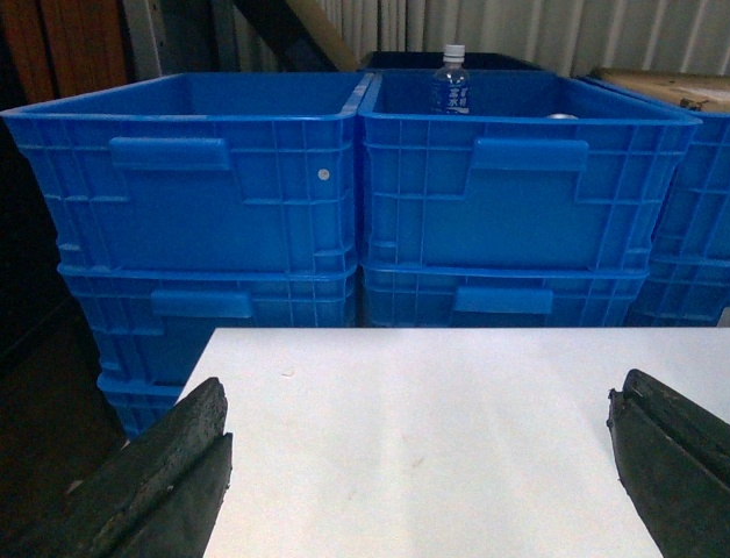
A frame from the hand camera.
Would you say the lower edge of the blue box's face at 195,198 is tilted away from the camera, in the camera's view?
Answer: yes
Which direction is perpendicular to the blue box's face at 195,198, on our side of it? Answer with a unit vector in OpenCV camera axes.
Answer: (-0.05, 0.51, -0.86)
